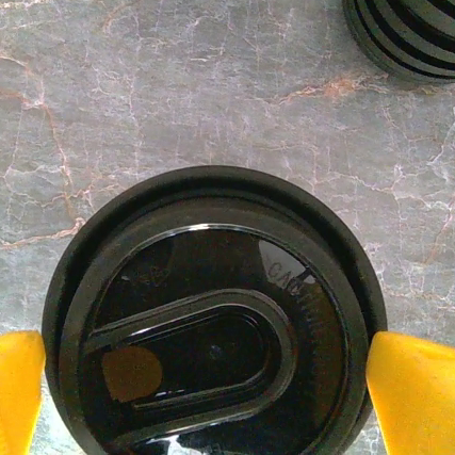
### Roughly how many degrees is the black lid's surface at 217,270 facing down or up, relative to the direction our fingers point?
Up by 24°

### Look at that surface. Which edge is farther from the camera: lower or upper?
The lower edge

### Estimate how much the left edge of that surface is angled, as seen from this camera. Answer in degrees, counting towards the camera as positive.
0

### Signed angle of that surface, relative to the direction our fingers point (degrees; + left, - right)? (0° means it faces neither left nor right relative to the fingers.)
2

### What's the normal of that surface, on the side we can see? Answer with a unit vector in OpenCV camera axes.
(0.02, 0.11, -0.99)

